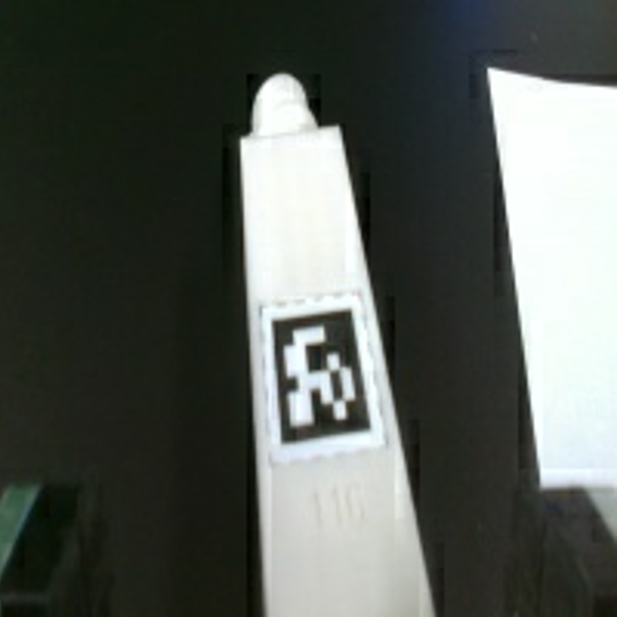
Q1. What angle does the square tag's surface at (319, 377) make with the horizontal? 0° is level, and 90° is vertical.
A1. 2°

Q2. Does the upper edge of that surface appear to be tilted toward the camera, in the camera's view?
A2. No

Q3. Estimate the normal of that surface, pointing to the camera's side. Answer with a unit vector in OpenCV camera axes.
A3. x=0.03, y=-0.68, z=-0.73

